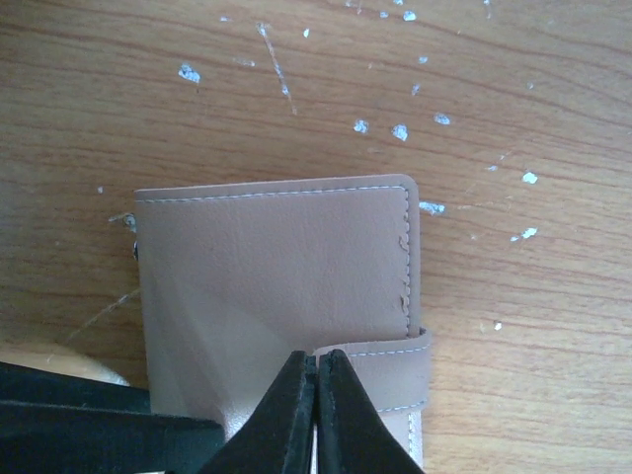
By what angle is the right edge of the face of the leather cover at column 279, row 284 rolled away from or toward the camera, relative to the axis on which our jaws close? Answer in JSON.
{"direction": "away", "degrees": 6}
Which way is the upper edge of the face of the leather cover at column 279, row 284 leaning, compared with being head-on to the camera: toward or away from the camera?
Toward.
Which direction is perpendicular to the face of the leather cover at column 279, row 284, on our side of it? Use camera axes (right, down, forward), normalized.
(0.08, 0.11, -0.99)
